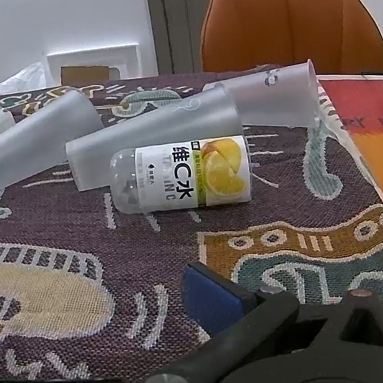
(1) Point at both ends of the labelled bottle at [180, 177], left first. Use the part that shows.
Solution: [110, 186] and [250, 167]
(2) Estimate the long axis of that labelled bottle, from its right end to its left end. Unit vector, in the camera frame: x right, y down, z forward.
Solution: [-0.99, 0.12, 0.02]
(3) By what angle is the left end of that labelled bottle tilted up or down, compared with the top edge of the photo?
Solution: 8 degrees down
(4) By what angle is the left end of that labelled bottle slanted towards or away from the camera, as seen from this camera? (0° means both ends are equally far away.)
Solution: 2 degrees away from the camera
